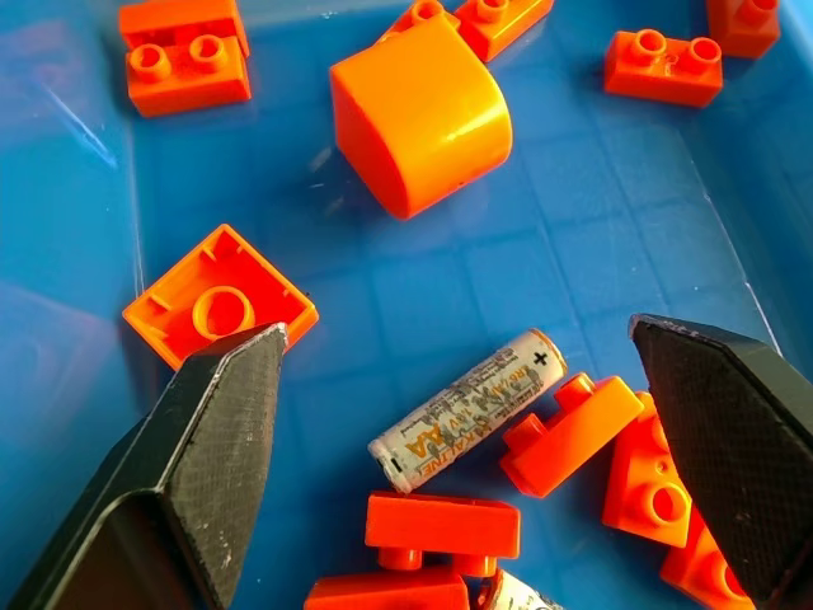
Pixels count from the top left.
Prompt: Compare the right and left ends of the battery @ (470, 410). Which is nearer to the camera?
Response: left

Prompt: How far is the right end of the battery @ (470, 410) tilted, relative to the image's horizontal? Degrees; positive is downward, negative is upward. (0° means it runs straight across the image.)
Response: -36

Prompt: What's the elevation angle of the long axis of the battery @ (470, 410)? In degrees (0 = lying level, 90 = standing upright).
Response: 1 deg

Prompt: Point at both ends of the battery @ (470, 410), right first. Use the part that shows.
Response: (557, 348) and (384, 472)

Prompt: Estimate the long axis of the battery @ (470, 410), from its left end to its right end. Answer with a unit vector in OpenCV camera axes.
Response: x=0.82, y=-0.54, z=0.19

